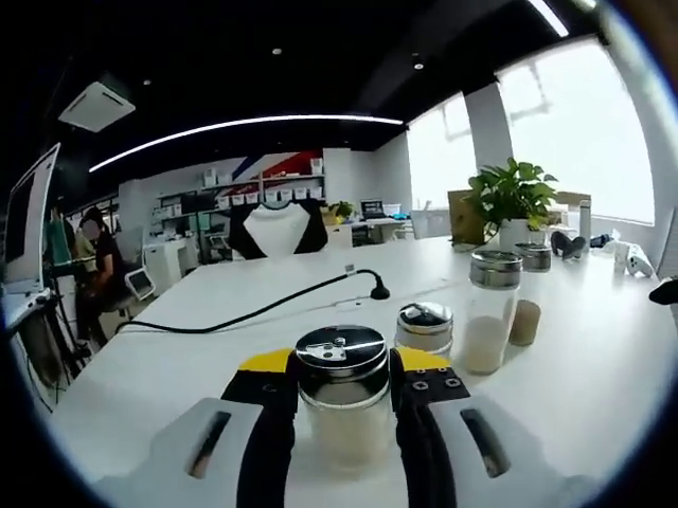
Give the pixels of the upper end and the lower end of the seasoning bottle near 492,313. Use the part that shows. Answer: 501,251 and 475,373
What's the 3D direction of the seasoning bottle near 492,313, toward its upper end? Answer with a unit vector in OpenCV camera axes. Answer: [-0.05, -0.98, -0.21]
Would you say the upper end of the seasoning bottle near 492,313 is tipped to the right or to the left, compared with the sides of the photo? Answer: To the right
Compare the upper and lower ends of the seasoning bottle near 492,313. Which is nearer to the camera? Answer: The upper end
